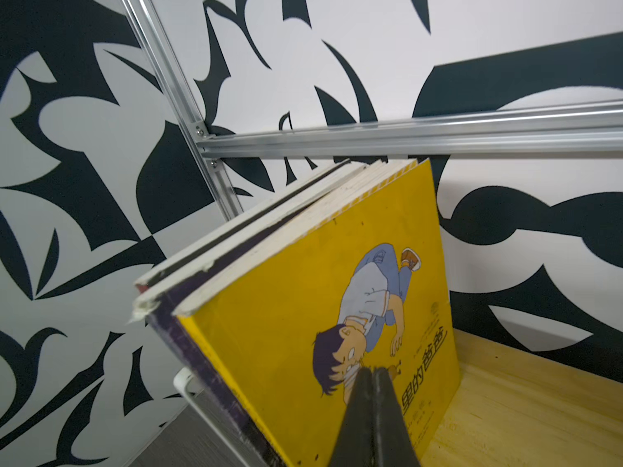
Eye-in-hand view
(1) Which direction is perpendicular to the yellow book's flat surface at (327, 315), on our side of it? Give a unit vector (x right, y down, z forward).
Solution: [0.53, 0.16, -0.83]
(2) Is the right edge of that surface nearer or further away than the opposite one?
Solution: further away
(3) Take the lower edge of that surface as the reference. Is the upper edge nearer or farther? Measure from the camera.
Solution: nearer
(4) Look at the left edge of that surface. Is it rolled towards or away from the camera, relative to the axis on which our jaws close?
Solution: towards
